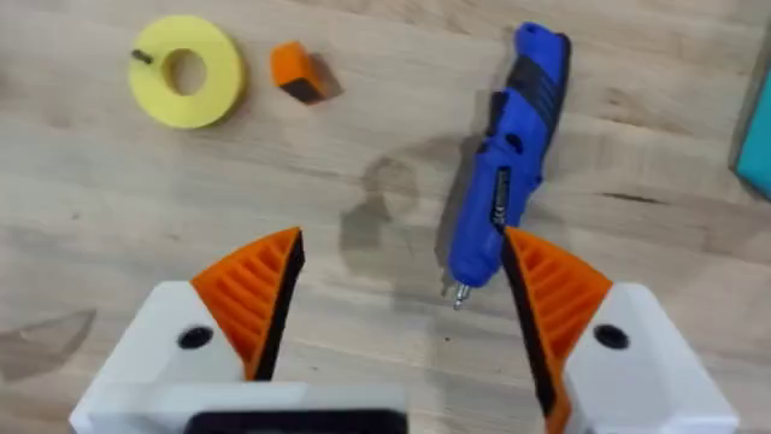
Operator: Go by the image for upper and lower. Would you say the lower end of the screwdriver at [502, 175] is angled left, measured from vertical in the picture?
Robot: yes
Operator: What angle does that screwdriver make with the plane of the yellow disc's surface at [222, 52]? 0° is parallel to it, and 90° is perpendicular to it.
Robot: 4°
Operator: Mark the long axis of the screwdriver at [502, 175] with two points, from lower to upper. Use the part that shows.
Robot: [453, 308] and [556, 28]
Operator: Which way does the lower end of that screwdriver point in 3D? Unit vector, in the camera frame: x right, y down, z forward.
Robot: [-0.33, 0.94, 0.07]
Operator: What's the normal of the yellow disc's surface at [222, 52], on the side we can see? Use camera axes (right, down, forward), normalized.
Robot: [-0.03, 0.13, -0.99]
